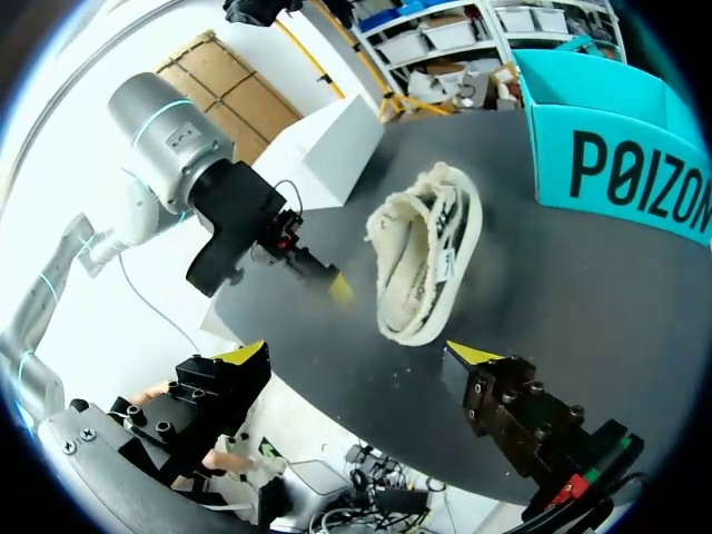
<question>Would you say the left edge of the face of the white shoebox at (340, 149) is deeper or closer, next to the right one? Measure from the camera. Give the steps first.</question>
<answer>Normal (right, down, forward): x=0.76, y=0.13, z=-0.64
Result: closer</answer>
